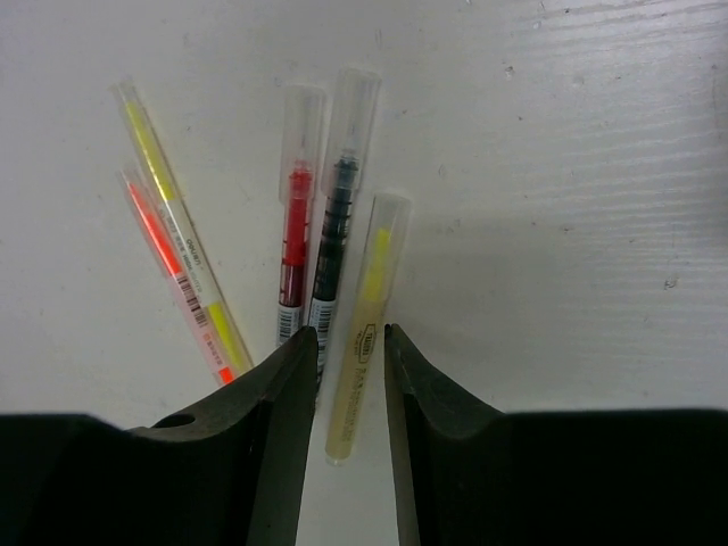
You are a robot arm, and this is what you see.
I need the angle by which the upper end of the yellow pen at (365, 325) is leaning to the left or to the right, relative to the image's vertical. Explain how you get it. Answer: Ends: upper (397, 195); lower (332, 464)
Result: Right by 14 deg
